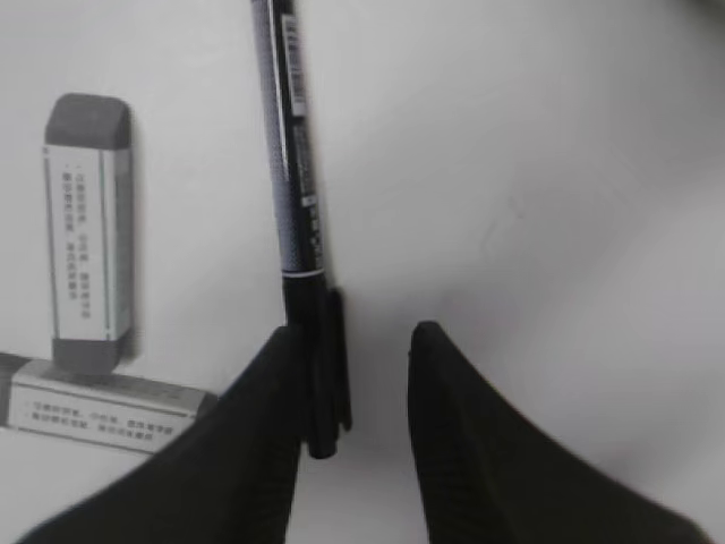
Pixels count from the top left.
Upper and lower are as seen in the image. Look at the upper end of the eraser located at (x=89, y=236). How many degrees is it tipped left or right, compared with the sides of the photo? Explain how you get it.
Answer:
Ends: upper (x=85, y=94); lower (x=93, y=374)
Result: 2° left
